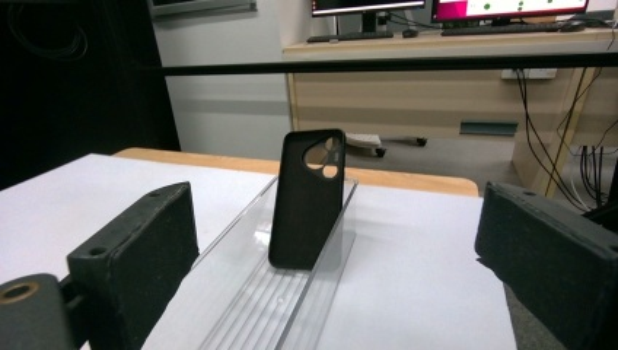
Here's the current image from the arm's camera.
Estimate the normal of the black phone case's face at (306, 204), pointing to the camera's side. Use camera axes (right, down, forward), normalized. x=-0.20, y=-0.41, z=-0.89
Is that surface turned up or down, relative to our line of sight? up
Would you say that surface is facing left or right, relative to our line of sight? left
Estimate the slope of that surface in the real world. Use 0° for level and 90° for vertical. 40 degrees
